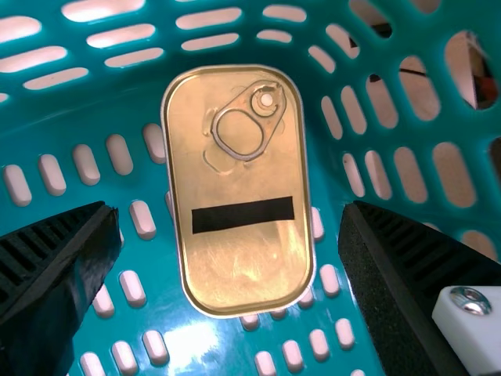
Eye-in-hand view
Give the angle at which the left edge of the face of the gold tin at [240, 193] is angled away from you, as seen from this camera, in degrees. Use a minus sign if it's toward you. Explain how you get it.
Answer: Normal (right, down, forward): (0.14, 0.08, -0.99)
Result: -6
